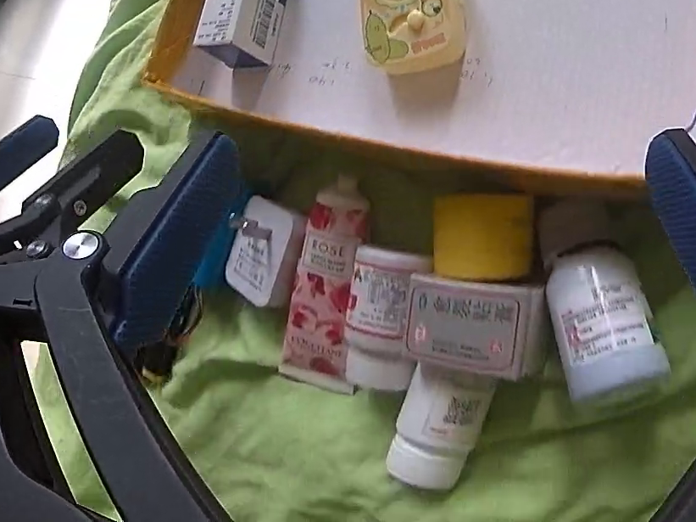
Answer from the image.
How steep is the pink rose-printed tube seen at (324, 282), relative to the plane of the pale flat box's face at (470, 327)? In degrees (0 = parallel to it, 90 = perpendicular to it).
6°

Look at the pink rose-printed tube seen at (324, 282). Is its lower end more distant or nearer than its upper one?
more distant

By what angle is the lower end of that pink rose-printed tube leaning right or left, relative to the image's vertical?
10° left

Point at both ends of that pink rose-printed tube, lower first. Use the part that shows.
(307, 385) and (343, 178)

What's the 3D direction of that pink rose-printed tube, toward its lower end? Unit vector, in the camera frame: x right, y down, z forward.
[-0.18, 0.95, 0.24]

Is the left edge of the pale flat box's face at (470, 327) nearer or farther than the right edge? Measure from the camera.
farther

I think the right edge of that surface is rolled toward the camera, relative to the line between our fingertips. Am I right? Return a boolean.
true

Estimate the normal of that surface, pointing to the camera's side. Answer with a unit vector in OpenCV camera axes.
[-0.57, 0.00, -0.82]

